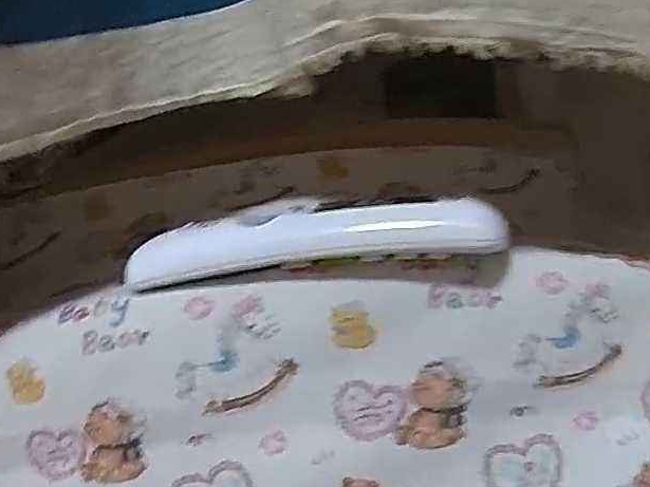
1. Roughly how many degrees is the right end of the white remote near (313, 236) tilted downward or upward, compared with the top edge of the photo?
6° up
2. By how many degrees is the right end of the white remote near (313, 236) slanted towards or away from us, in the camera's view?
12° towards
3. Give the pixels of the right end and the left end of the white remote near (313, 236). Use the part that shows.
(509, 229) and (119, 269)
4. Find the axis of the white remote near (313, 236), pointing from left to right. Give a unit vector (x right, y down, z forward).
(0.98, -0.11, -0.18)
